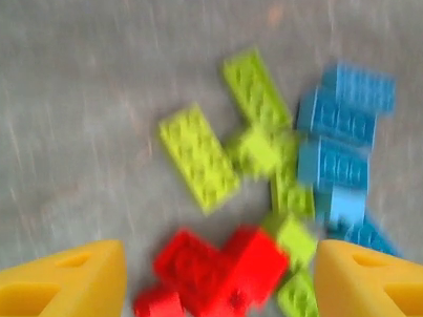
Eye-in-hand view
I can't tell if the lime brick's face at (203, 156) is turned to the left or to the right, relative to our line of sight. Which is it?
Right
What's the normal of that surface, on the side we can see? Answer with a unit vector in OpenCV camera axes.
[0.40, -0.06, -0.92]
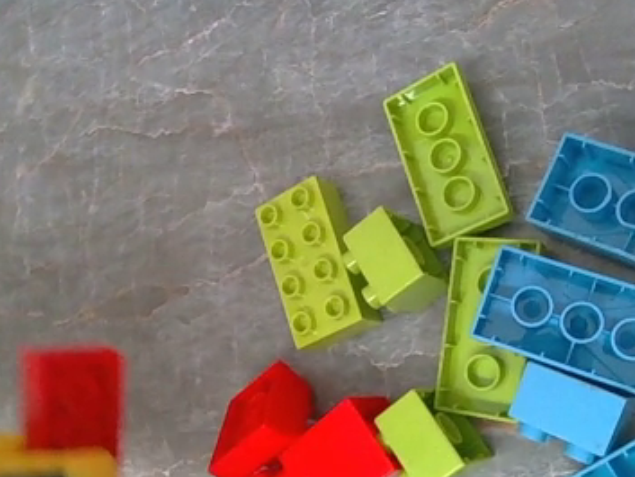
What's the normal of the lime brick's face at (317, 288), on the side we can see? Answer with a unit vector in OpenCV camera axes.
[-0.52, -0.19, -0.83]
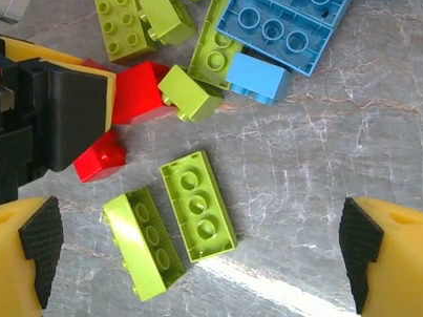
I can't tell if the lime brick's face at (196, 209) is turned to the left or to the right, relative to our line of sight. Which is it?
Left
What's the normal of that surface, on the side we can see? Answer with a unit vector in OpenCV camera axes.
[-0.29, 0.05, -0.95]
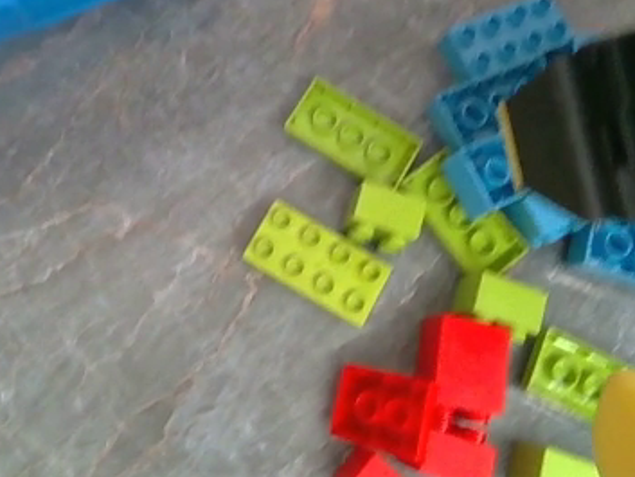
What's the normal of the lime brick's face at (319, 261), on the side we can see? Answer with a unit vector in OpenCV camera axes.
[0.15, -0.16, -0.98]
